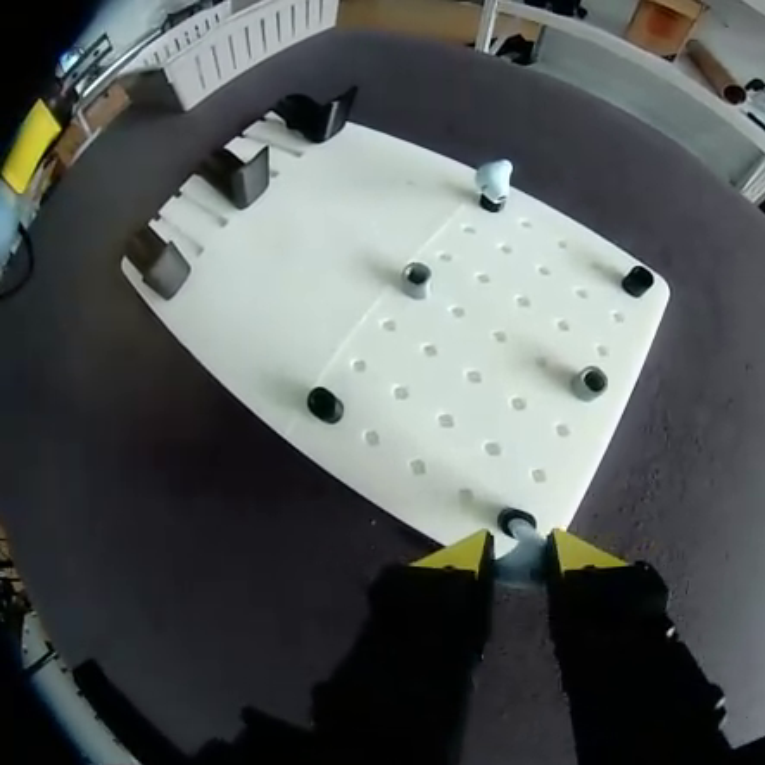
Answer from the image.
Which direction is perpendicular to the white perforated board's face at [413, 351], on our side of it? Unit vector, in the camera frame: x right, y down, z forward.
[-0.14, -0.27, -0.95]
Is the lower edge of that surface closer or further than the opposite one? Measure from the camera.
Closer
